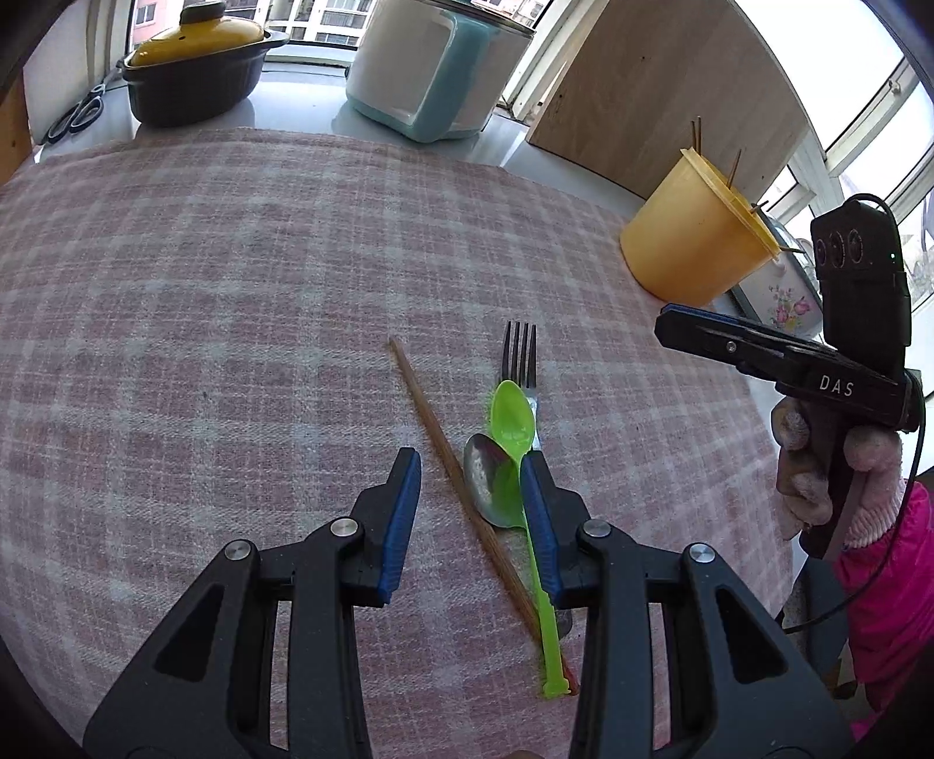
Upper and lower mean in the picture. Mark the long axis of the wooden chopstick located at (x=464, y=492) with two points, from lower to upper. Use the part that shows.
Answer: (x=543, y=640) and (x=391, y=337)
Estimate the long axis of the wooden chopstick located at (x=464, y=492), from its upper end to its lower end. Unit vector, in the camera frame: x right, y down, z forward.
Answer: (0.44, 0.86, -0.25)
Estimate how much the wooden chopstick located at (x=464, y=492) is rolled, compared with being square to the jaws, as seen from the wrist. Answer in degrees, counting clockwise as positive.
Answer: -31
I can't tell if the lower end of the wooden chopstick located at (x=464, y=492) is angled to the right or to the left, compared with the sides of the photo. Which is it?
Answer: right
